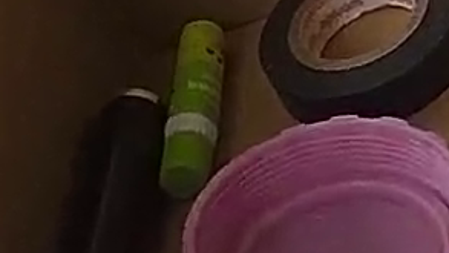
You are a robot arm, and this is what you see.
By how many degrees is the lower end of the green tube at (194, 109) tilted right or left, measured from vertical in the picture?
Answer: 7 deg left
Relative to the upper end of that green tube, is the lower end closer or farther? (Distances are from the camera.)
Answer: Closer
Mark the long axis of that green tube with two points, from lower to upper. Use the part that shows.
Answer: (182, 199) and (205, 20)
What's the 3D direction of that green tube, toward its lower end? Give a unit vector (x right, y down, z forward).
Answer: [-0.09, 0.75, -0.65]
